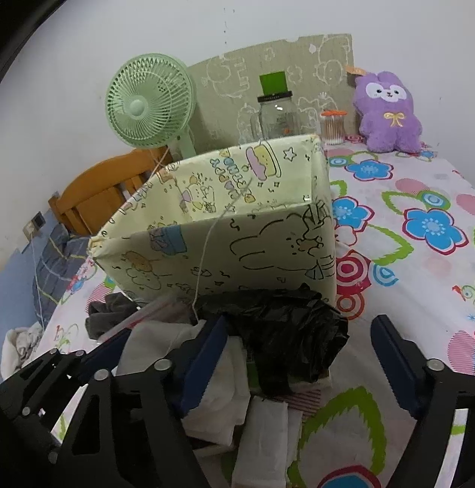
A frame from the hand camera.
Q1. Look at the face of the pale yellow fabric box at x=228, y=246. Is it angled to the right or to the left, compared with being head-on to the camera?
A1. Left.

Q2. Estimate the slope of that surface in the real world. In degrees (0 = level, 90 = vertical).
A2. 86 degrees.

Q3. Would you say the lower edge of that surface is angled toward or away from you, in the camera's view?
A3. Away.

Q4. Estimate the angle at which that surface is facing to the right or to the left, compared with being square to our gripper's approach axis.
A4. 2 degrees left.

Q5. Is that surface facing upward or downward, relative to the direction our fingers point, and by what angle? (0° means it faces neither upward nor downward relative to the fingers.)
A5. 26 degrees down.

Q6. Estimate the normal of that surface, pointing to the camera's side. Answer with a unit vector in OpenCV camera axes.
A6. (-0.24, 0.61, -0.76)

